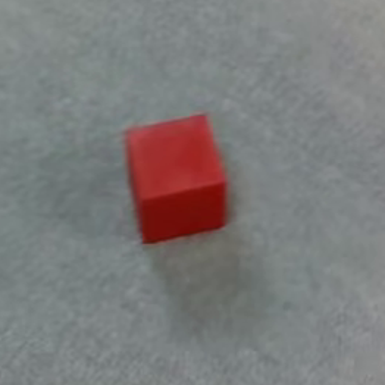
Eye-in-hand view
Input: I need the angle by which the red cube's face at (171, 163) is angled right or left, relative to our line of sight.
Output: left by 2 deg
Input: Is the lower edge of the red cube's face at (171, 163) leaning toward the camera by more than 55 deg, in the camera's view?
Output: no
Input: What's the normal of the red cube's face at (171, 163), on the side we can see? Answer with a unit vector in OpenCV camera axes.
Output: x=-0.01, y=-0.55, z=-0.83
